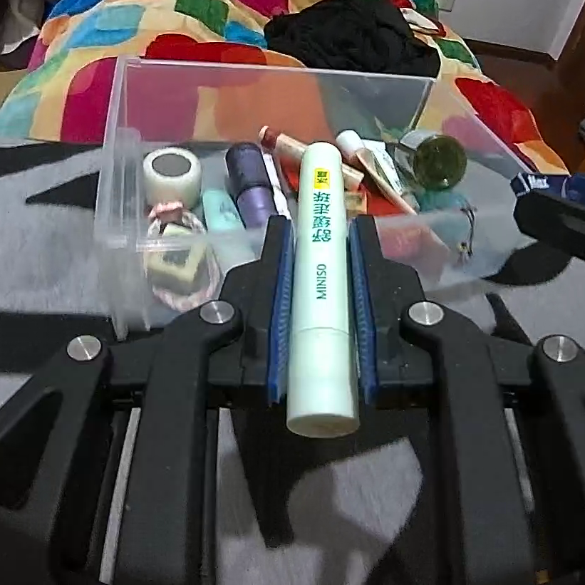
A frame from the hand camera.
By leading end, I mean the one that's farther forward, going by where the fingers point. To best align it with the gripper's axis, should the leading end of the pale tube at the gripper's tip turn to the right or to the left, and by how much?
0°

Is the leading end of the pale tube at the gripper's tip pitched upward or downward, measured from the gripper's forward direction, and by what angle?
20° up

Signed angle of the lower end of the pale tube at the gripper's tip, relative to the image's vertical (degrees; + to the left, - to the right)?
0

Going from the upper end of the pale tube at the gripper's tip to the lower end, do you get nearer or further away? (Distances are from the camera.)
nearer

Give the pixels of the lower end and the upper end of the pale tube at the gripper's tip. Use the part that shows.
column 323, row 438 and column 321, row 142

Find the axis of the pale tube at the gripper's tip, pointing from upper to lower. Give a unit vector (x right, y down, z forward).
x=-0.04, y=0.85, z=-0.52

